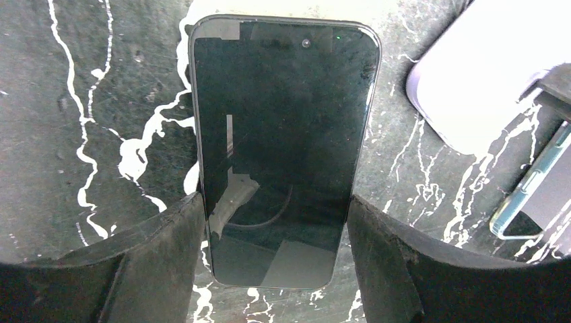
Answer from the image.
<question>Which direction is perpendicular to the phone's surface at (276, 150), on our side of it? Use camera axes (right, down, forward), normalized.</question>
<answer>[0.01, 0.50, -0.87]</answer>
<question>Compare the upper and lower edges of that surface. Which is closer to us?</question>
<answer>upper</answer>
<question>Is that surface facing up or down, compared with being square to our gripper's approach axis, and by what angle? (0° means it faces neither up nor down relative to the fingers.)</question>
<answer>20° up</answer>
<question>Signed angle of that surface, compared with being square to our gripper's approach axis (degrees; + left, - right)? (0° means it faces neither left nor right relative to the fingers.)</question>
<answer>0</answer>
